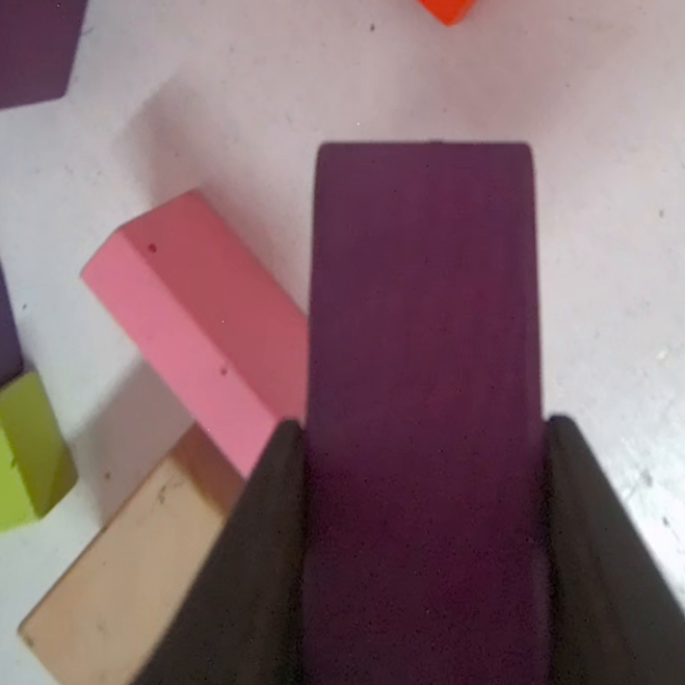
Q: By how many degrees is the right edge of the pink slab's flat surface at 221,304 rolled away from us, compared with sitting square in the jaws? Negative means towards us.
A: 42
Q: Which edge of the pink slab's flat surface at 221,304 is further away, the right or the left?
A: right
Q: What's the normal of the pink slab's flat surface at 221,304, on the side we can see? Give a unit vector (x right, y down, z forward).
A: [0.62, -0.52, -0.59]
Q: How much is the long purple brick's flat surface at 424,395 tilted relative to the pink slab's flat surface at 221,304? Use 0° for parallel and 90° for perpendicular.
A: 63°
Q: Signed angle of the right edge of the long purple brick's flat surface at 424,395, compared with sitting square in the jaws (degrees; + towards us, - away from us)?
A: 0
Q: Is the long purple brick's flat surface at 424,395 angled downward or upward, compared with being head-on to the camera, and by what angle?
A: 9° down
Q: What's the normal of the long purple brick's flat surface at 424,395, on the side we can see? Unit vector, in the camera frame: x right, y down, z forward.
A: [-0.12, 0.10, -0.99]
